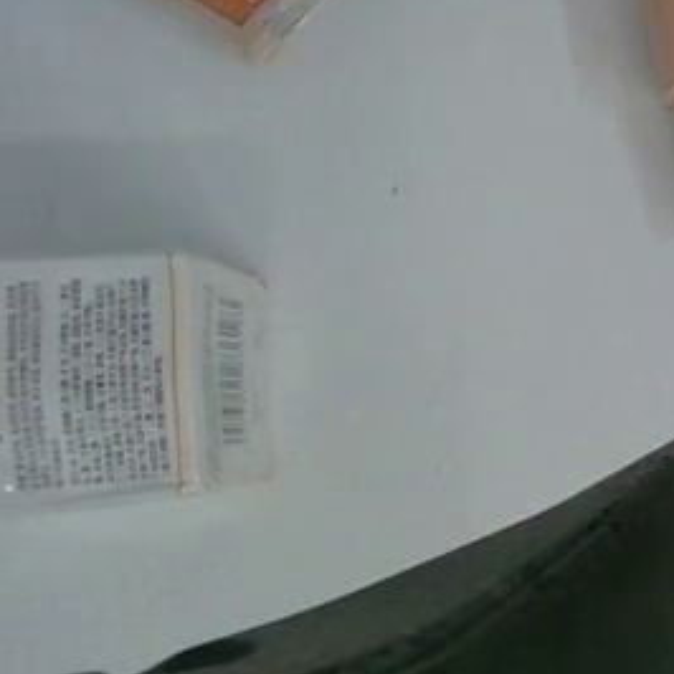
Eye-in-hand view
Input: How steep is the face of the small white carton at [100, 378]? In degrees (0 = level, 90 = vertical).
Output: 1 degree
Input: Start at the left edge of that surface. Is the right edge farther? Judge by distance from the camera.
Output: nope
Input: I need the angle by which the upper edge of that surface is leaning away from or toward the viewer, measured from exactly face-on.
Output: away by 1 degree
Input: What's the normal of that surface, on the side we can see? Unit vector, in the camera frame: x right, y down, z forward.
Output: [-0.21, -0.05, -0.98]
